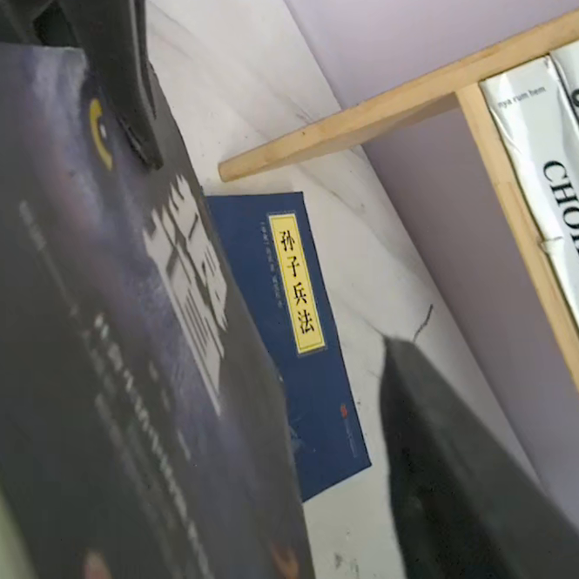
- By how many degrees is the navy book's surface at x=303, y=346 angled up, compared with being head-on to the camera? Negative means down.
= 10
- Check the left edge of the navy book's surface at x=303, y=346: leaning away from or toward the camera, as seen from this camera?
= Toward the camera.
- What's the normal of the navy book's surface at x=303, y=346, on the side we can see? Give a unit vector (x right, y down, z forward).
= [0.72, -0.17, -0.67]
